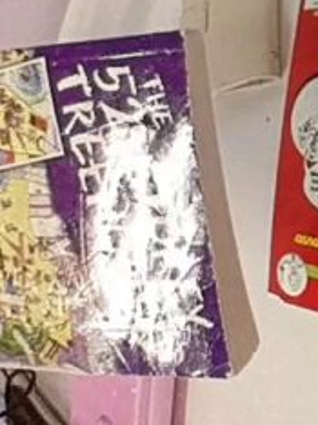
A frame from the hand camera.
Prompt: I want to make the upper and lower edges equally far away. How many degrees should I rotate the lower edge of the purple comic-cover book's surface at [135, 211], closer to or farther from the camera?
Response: turn it closer to the camera by 7°

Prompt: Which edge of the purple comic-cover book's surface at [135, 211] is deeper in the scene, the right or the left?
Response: the left edge

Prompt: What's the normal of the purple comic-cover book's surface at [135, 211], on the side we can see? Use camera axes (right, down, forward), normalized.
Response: [-0.41, 0.11, -0.90]

